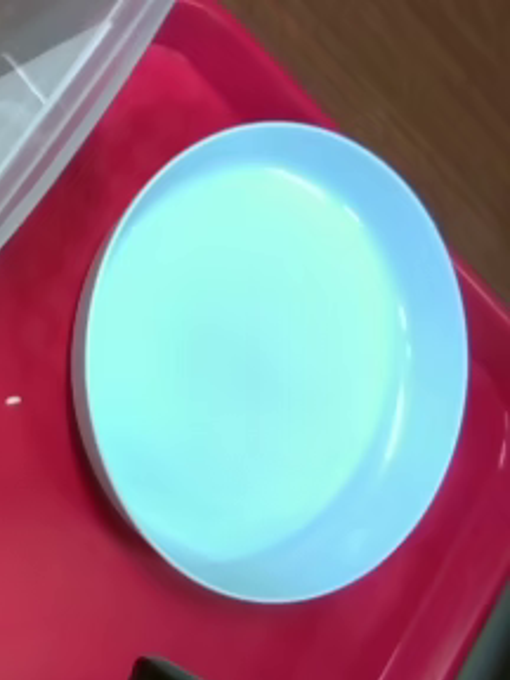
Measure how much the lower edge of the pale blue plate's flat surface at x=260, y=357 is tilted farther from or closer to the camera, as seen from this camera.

Closer to the camera by 4°

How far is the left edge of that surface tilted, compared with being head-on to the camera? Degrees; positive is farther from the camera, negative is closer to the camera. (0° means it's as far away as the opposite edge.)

-47

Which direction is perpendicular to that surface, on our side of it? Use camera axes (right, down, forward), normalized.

(0.73, -0.06, -0.68)

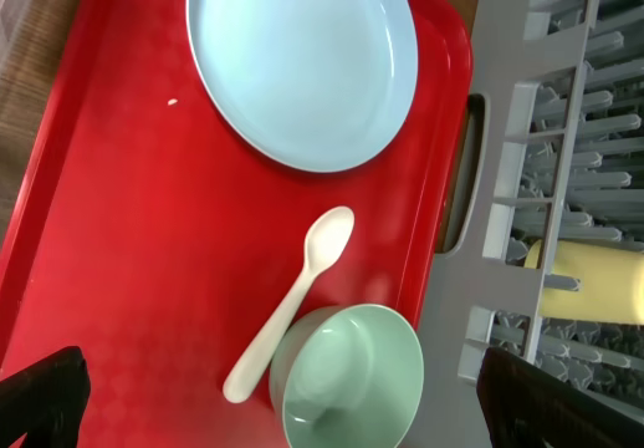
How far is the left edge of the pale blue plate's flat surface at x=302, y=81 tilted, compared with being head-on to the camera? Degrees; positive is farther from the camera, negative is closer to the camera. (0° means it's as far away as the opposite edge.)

-31

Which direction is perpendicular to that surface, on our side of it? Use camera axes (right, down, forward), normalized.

(0.53, 0.03, -0.84)

